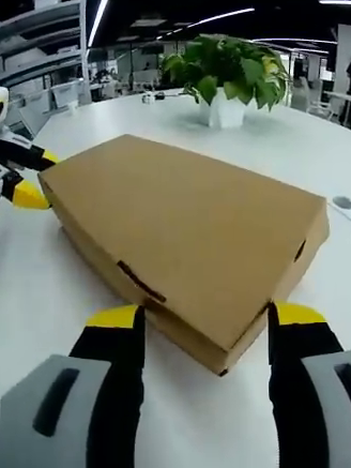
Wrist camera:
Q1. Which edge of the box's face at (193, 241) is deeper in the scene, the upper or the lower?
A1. the upper edge

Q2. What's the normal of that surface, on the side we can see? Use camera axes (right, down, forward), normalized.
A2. (-0.11, -0.72, -0.68)

